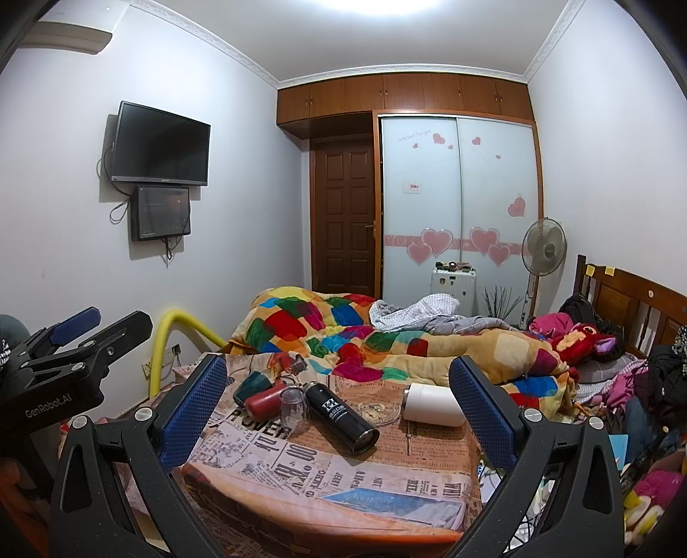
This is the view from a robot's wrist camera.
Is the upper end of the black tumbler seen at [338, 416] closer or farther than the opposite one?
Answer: farther
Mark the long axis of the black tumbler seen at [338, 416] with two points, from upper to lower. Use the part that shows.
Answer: [307, 382] and [370, 448]
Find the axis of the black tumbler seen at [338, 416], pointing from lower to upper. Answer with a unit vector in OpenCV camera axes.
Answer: (-0.57, -0.25, 0.78)
